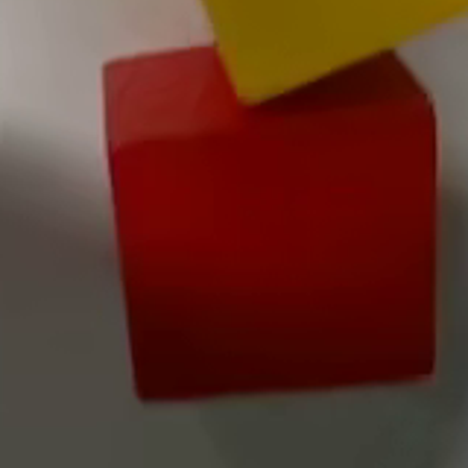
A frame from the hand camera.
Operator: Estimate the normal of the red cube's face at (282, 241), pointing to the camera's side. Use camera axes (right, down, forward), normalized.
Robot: x=0.11, y=0.38, z=-0.92
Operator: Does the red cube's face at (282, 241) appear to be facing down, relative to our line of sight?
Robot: yes
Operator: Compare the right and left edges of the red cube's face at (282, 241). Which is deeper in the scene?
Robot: right
